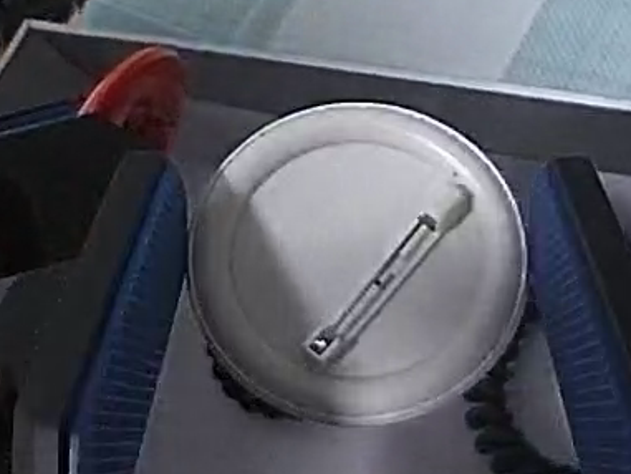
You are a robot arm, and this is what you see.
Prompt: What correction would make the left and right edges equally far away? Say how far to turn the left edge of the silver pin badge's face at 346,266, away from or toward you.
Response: Turn it 3 degrees toward me.

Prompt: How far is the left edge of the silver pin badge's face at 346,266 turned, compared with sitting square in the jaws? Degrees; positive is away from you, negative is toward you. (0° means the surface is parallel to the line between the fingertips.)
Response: 2

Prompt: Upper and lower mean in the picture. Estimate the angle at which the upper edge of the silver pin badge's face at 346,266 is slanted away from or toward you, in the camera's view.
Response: 13 degrees away from me.

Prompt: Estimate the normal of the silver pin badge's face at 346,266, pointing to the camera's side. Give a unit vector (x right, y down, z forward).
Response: [-0.08, -0.25, -0.97]

